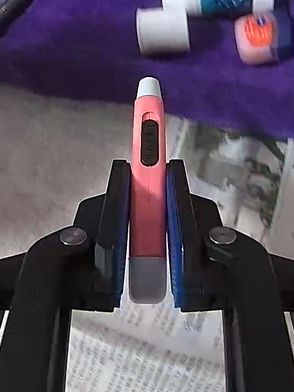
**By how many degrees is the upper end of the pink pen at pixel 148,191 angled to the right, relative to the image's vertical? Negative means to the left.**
0

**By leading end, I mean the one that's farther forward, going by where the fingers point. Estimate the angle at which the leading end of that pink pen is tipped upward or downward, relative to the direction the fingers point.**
38 degrees up.

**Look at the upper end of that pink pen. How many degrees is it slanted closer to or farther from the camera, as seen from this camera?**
21 degrees farther.

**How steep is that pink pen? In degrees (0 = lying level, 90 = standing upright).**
0 degrees.

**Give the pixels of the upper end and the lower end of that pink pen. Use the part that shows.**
148,77 and 147,303

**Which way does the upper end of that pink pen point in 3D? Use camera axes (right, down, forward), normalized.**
x=0.01, y=-0.95, z=0.31

